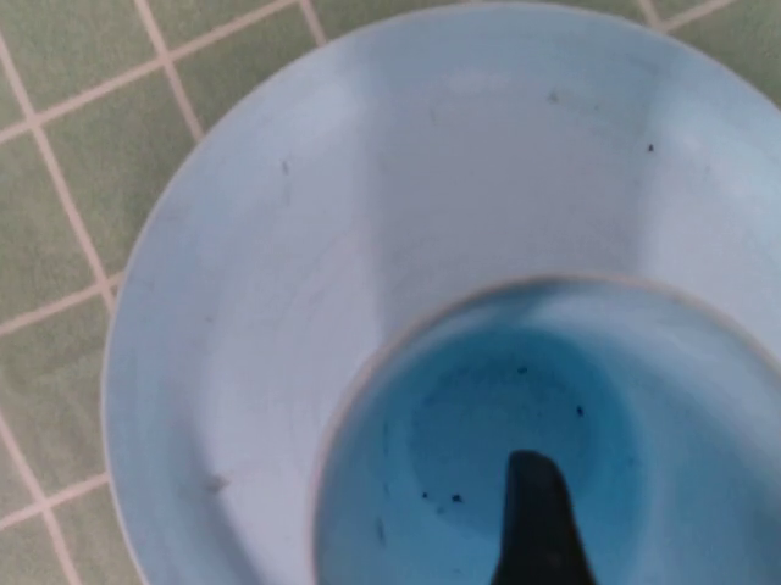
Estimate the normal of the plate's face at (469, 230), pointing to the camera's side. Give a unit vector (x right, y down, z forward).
x=-0.04, y=-0.02, z=-1.00
